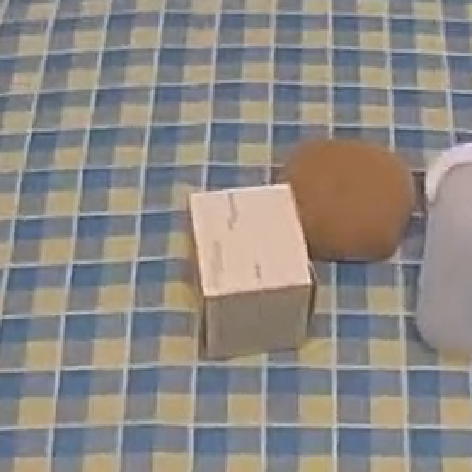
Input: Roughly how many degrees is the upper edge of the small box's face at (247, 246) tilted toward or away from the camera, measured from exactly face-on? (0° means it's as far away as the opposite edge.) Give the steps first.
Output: Normal (right, down, forward): (0.00, -0.56, -0.83)
Result: Away by 34°
